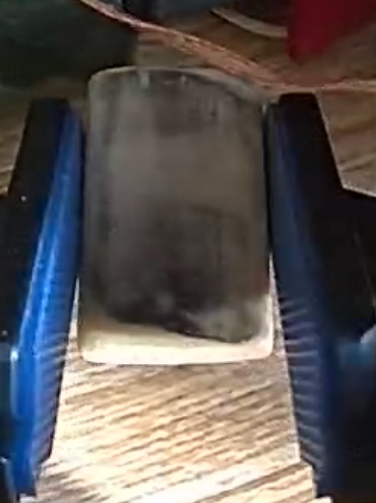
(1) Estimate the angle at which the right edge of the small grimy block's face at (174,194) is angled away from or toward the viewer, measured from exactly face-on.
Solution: 0°
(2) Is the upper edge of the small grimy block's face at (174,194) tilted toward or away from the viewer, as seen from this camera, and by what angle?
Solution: 19° away from the viewer
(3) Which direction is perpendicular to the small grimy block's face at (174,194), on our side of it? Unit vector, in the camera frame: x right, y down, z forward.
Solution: x=0.01, y=-0.27, z=-0.96
